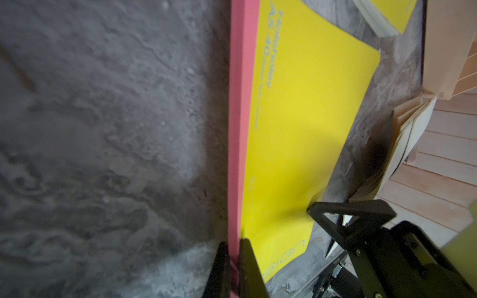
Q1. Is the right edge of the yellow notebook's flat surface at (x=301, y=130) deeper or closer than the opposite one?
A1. deeper

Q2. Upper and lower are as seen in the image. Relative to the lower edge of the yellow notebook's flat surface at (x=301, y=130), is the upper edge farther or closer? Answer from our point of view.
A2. closer

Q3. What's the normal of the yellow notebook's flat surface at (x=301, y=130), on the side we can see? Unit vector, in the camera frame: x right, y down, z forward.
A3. (0.62, 0.34, -0.71)

